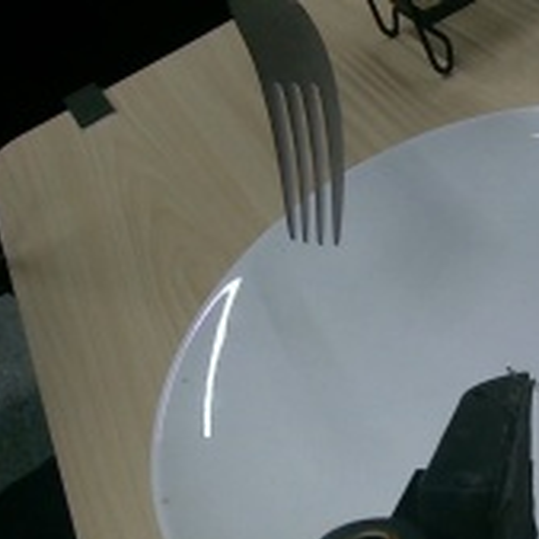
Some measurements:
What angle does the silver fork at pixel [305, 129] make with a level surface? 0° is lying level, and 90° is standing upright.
64 deg

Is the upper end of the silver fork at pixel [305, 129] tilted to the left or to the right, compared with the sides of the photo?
left

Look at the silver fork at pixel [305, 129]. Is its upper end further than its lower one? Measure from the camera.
no

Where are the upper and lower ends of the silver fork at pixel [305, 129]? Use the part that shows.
[281, 1] and [326, 243]

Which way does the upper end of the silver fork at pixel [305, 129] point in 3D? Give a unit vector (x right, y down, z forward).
(-0.17, -0.91, -0.37)

